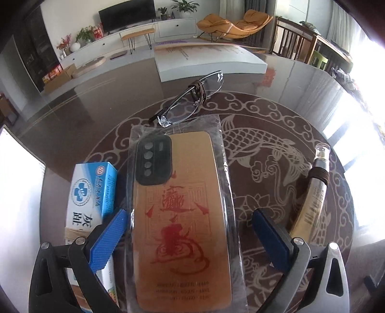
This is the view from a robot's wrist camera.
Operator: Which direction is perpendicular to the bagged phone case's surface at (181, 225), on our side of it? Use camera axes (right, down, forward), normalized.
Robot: [-0.03, -0.50, -0.87]
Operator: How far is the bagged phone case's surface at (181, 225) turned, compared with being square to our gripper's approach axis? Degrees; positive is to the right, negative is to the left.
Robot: -5
